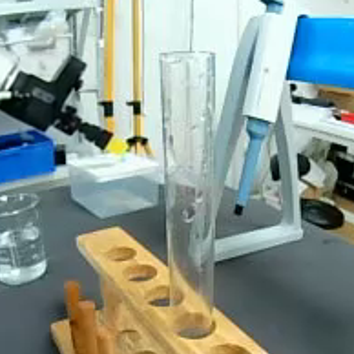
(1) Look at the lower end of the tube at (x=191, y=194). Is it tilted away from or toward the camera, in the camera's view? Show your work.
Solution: Ends: lower (x=194, y=338); upper (x=186, y=53)
Axis, upper to lower (right, down, forward): [0.04, 0.95, 0.30]
Result: Away
